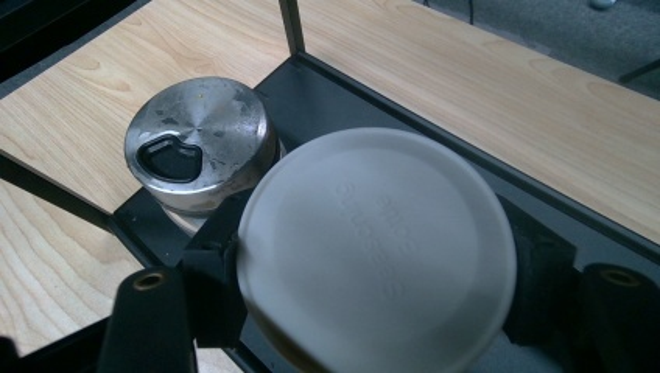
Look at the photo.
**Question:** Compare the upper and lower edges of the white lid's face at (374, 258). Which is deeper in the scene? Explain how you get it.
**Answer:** Normal (right, down, forward): x=-0.05, y=-0.48, z=-0.88
Result: the upper edge

